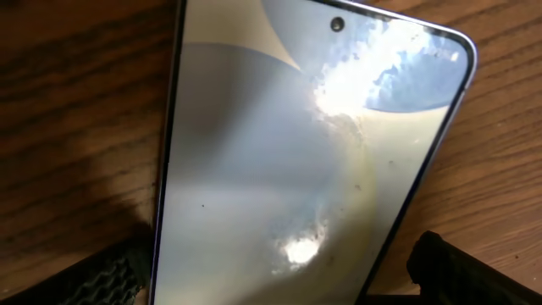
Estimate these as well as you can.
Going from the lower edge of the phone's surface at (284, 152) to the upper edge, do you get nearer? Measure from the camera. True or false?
true
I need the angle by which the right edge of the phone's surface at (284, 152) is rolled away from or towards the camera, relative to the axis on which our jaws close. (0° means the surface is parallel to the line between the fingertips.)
away by 17 degrees
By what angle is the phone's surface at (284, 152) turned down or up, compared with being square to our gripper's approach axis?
0 degrees
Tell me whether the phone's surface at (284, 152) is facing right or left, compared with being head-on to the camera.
right
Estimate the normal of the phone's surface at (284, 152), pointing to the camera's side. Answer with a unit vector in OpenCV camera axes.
(0.29, 0.43, -0.86)
